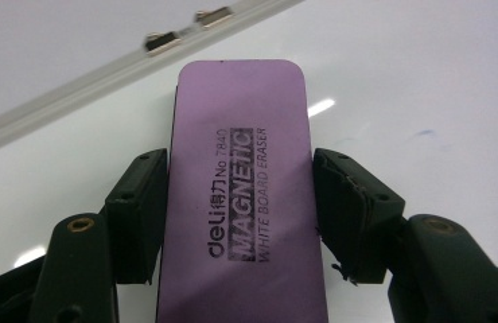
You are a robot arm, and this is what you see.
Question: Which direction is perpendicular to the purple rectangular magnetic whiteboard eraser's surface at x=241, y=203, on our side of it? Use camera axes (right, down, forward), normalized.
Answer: (0.07, -0.40, -0.92)

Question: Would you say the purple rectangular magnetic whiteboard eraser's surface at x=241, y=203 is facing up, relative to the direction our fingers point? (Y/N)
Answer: Y

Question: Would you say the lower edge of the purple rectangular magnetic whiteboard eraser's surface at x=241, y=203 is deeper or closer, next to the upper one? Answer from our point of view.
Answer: closer

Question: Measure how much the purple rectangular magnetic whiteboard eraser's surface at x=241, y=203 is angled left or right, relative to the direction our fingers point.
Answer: 3° left

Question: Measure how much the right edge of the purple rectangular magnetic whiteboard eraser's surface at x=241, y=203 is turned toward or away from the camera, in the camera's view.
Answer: 3° away

